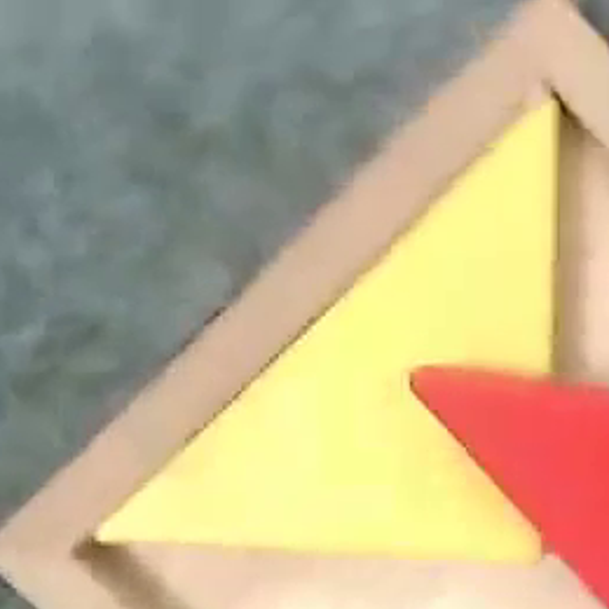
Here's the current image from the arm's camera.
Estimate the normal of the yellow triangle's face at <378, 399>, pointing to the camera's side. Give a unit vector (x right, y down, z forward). [-0.29, -0.05, -0.96]
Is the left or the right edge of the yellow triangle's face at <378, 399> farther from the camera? left
